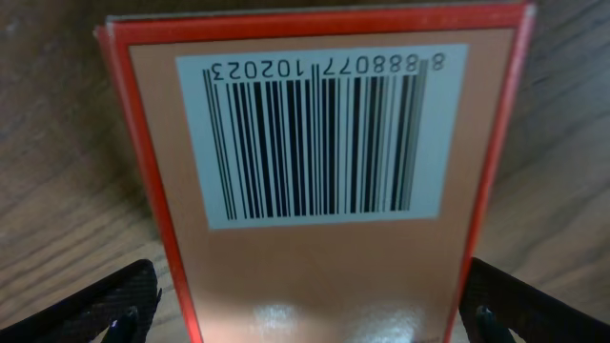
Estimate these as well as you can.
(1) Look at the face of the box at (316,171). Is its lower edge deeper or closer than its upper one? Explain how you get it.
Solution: Normal (right, down, forward): [0.05, 0.42, -0.91]
Result: Deeper
